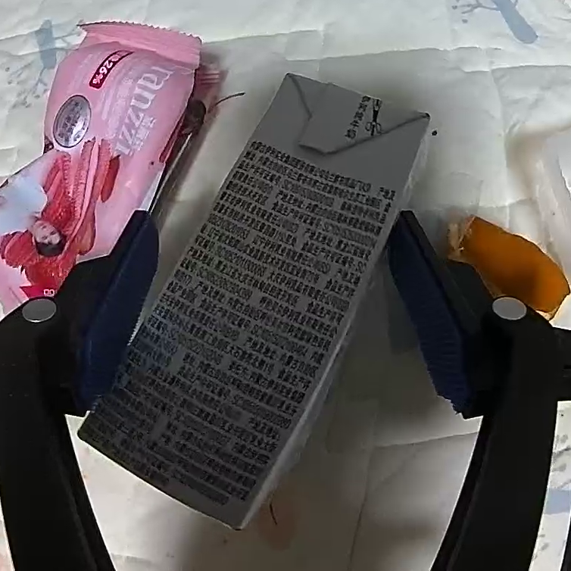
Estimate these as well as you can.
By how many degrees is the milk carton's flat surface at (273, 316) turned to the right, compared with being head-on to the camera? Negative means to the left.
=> -8
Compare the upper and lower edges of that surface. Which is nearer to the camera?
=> lower
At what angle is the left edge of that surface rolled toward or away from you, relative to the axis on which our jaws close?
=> 9° away
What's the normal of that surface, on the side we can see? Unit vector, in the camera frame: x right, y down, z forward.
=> [-0.12, -0.22, -0.97]
